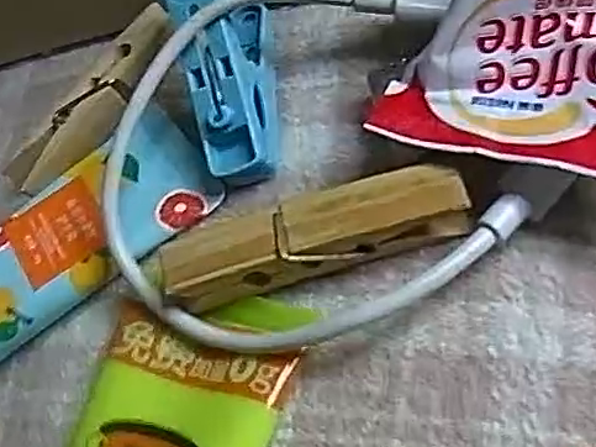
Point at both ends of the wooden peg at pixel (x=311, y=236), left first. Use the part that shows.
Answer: (x=152, y=287) and (x=471, y=193)
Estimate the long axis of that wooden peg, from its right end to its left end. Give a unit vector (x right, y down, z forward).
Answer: x=-0.93, y=0.30, z=0.20
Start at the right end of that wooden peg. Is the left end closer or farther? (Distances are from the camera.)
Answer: farther
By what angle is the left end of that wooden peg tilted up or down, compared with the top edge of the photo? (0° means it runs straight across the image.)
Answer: down by 16 deg
